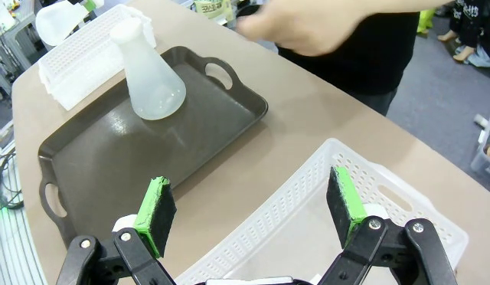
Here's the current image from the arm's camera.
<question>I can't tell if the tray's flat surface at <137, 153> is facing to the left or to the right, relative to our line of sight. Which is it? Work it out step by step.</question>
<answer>Normal (right, down, forward): (-0.14, -0.55, -0.83)
Result: To the left</answer>
